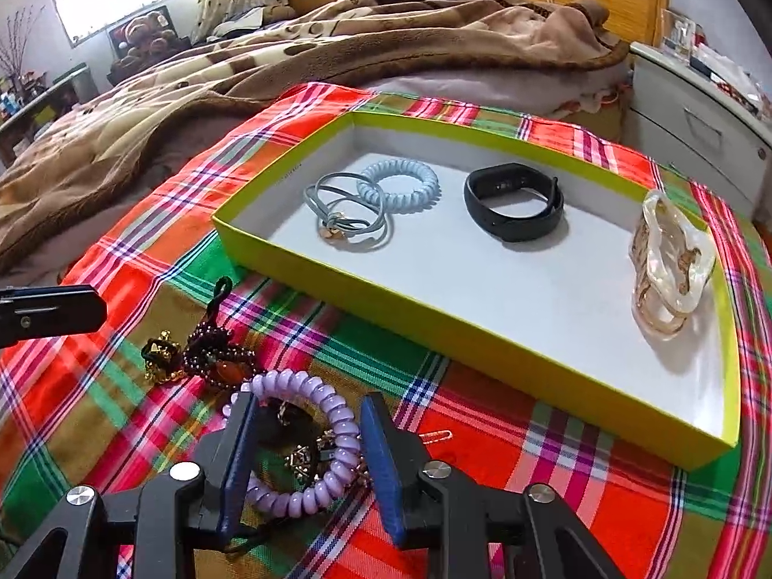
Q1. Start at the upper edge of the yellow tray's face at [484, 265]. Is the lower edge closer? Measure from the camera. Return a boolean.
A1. True

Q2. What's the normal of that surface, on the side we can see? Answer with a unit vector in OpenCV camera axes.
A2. [-0.04, -0.64, -0.77]

